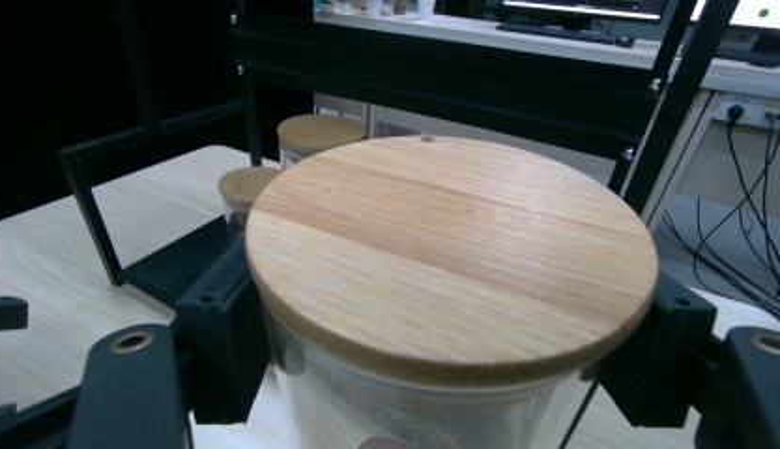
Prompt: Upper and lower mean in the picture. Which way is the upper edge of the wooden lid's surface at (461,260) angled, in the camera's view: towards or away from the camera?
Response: Away from the camera

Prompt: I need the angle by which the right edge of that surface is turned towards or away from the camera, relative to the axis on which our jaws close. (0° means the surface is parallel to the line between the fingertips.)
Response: Away from the camera by 1°

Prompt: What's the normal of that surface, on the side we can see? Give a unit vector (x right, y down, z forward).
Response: (0.03, -0.80, -0.60)

